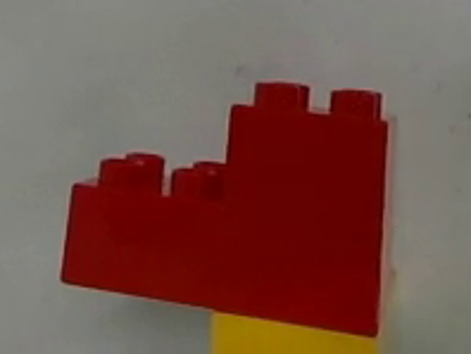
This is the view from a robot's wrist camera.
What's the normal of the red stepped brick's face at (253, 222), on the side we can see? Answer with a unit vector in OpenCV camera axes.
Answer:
x=-0.23, y=0.08, z=-0.97
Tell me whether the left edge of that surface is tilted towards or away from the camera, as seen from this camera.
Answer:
away
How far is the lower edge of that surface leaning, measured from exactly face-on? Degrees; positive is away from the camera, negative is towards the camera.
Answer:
7
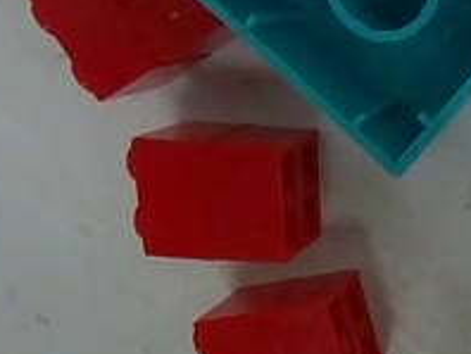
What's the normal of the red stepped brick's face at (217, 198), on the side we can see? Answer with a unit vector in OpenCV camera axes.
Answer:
x=-0.38, y=0.23, z=-0.90
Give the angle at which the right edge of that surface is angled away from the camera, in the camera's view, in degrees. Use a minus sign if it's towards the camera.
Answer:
-24
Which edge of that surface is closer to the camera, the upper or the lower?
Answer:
upper
